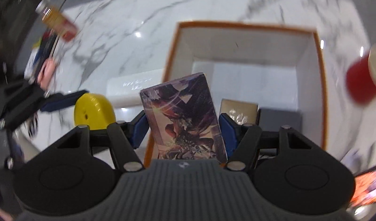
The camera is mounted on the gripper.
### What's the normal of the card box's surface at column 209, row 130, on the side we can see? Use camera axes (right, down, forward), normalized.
[0.19, 0.12, -0.98]

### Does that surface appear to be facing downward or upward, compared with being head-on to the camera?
down

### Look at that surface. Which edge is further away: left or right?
right

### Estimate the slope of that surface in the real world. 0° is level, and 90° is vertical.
31 deg

